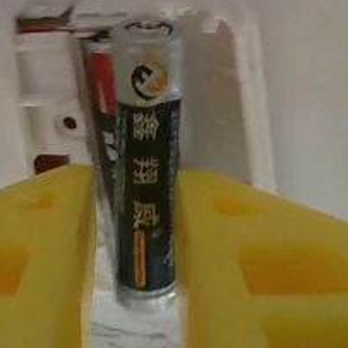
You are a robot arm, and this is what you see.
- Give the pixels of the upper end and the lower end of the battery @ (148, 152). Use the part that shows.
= (154, 19) and (142, 301)
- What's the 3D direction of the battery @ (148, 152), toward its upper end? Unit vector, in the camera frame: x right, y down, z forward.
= x=0.06, y=-0.85, z=-0.53
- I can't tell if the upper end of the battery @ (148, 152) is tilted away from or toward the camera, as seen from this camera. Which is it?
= toward
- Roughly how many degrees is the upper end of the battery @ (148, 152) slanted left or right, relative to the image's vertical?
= right by 2°
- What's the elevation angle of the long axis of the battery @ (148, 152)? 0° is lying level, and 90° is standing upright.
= 3°
